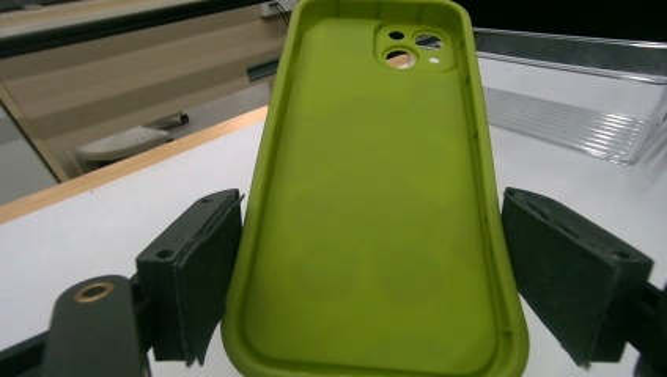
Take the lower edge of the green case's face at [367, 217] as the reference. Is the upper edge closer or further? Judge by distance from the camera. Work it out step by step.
Normal (right, down, forward): x=0.01, y=-0.49, z=-0.87
Result: Further.
